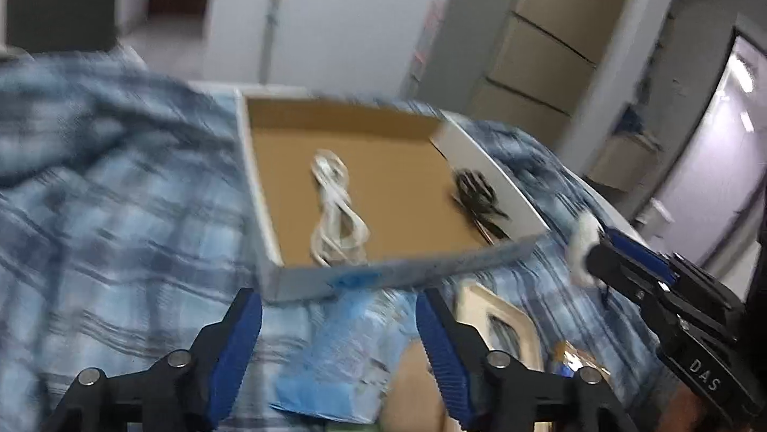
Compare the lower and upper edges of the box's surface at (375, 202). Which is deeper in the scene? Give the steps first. Normal (right, down, forward): x=0.36, y=-0.69, z=-0.63
Result: The upper edge.
